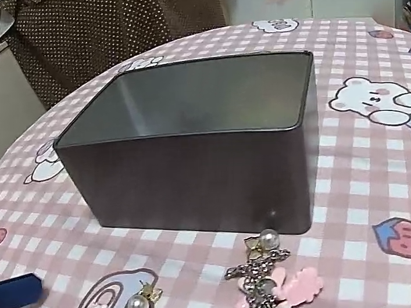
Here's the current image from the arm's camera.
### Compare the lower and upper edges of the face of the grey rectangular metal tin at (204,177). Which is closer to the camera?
upper

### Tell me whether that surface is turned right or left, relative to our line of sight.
left

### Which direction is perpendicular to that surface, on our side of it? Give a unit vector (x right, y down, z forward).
x=-0.28, y=0.61, z=-0.75

